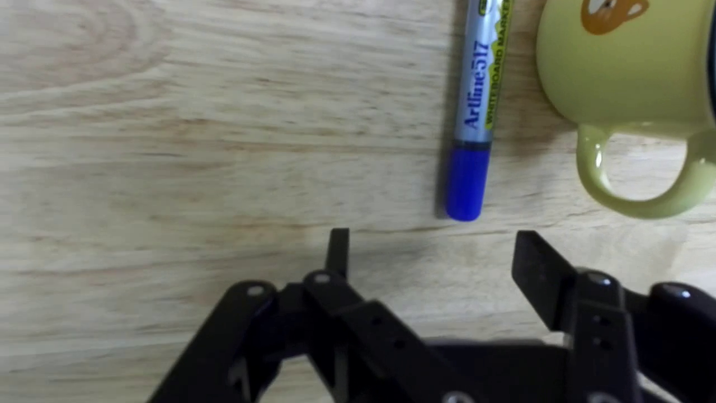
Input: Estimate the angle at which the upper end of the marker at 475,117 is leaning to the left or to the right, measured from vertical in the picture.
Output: to the right by 7°
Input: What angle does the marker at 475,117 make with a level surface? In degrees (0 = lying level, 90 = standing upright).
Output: 0°
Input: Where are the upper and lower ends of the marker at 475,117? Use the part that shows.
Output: 490,0 and 462,220
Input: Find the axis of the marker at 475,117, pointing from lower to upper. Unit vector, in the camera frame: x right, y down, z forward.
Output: (0.05, -0.96, -0.28)
